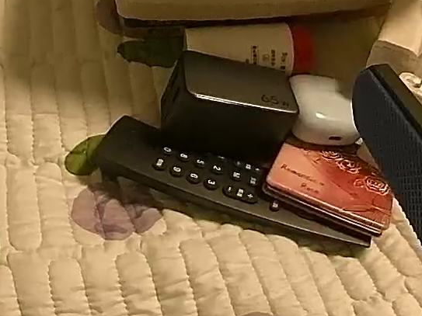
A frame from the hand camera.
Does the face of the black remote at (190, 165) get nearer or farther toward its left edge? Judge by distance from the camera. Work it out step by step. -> Normal (right, down, forward): x=0.22, y=-0.62, z=-0.75
Result: Nearer
